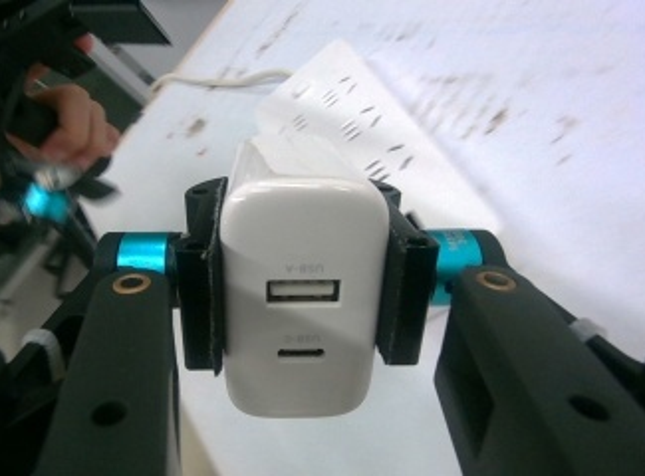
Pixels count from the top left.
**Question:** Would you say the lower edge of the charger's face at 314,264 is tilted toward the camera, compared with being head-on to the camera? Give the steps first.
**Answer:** Normal (right, down, forward): x=0.13, y=0.36, z=-0.92
Result: no

